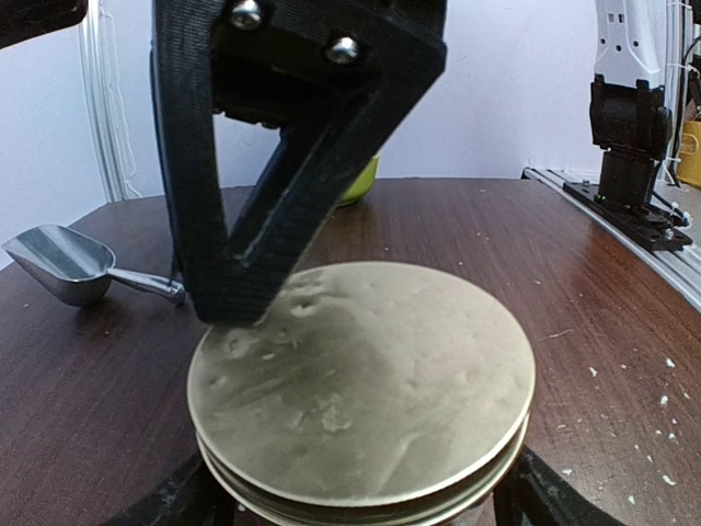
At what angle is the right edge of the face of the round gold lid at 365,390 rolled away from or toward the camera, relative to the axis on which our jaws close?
toward by 2°
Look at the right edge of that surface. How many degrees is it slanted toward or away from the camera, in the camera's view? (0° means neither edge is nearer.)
toward by 2°
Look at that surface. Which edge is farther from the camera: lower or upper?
upper
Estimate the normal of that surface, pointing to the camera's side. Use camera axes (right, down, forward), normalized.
(-0.05, -0.85, -0.53)
